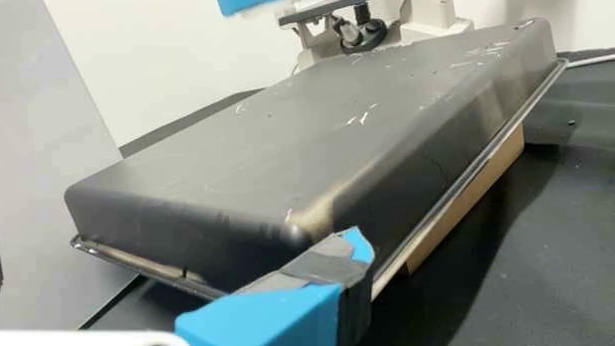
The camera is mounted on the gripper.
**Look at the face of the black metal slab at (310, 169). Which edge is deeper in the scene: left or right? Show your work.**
Normal (right, down, forward): x=-0.27, y=-0.89, z=-0.37
Result: left

